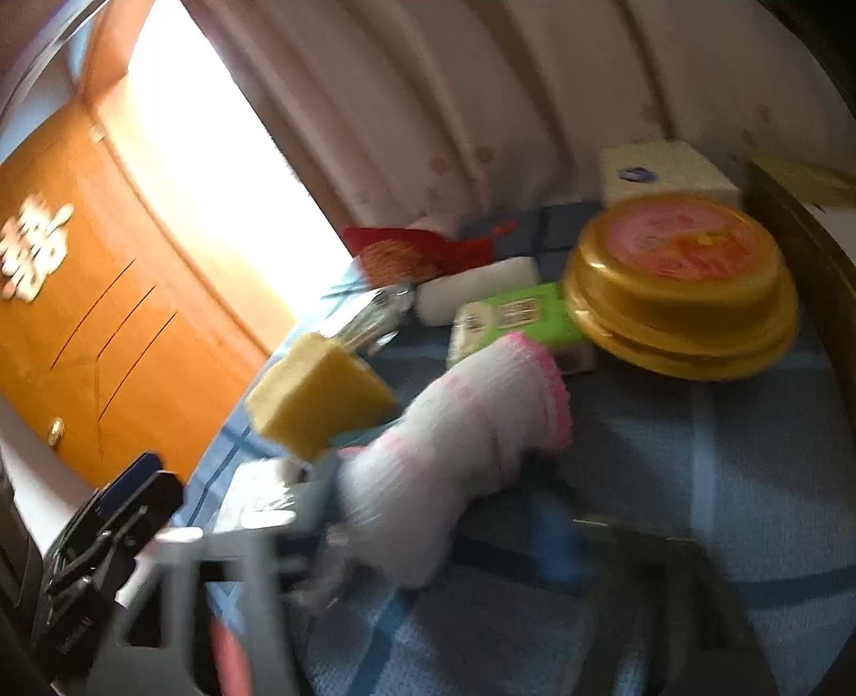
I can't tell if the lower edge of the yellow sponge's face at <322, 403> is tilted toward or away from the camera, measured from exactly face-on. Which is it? away
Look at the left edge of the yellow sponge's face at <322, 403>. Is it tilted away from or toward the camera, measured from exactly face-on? toward
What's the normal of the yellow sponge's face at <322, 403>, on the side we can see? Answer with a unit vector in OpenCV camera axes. [0.63, 0.12, -0.77]
